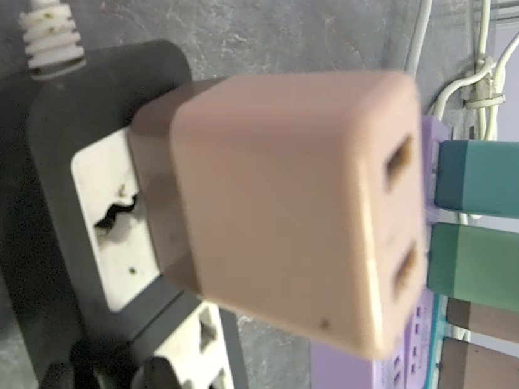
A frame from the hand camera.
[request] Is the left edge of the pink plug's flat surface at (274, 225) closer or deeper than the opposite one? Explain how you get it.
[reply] Normal (right, down, forward): (-0.46, 0.45, -0.77)
Result: Deeper.
